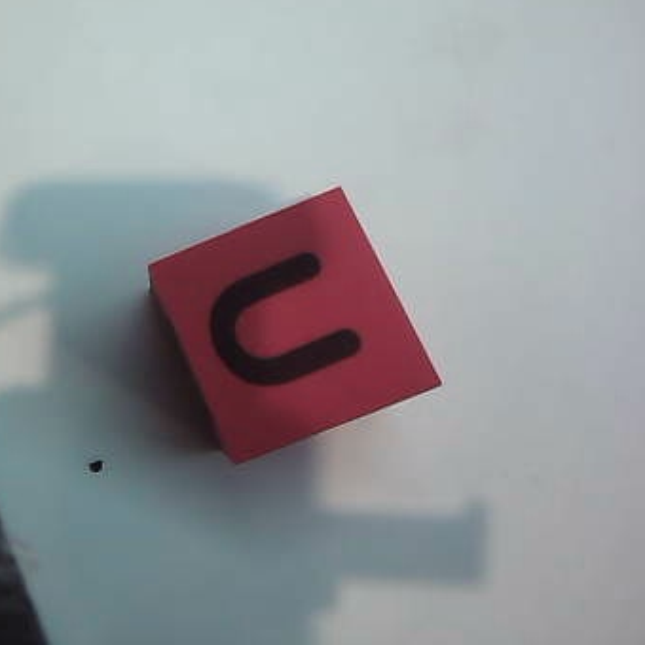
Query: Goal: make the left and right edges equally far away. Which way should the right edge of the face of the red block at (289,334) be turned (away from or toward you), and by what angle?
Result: turn it toward me by 7°
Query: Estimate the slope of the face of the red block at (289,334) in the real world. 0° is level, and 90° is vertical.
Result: 1°
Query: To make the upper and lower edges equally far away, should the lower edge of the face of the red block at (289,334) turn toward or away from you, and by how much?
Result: turn it away from me by 3°
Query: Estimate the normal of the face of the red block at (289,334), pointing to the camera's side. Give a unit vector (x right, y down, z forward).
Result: x=0.16, y=-0.07, z=-0.98
